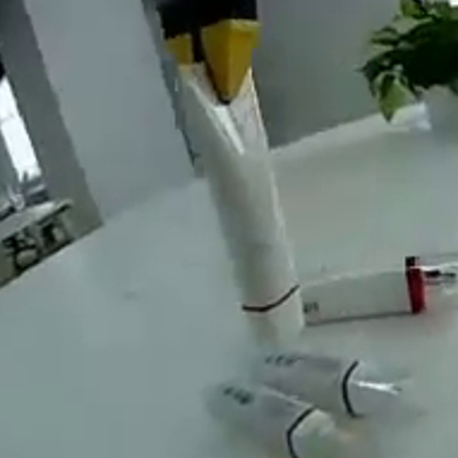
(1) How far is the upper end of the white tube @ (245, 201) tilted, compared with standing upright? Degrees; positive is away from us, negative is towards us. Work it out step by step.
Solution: Ends: upper (208, 60); lower (282, 343)
Axis, lower to upper (right, down, forward): [-0.27, -0.94, -0.23]
Up: [-0.31, -0.92, -0.25]
Result: 2
